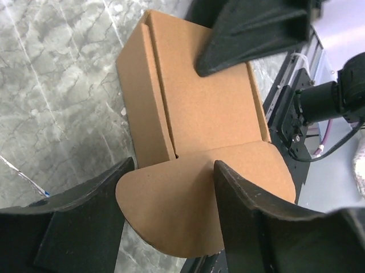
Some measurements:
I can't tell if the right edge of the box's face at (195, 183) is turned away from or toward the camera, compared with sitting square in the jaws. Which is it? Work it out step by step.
Normal (right, down, forward): (0.57, -0.31, -0.76)
Line between the fingertips: (1.00, 0.01, 0.00)
Result: Away.

